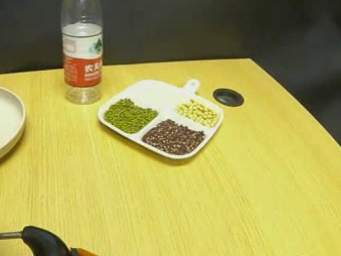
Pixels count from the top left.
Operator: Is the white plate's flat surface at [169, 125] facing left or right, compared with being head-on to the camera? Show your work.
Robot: Normal (right, down, forward): (0.13, -0.76, -0.63)
Result: Right.
